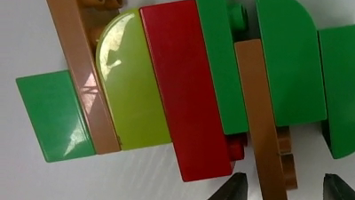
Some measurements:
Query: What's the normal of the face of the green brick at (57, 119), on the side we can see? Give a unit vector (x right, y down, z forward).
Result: (-0.26, 0.17, -0.95)
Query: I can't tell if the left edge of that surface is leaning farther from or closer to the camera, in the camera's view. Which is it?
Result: Farther from the camera.
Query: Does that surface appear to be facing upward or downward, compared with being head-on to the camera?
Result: Downward.
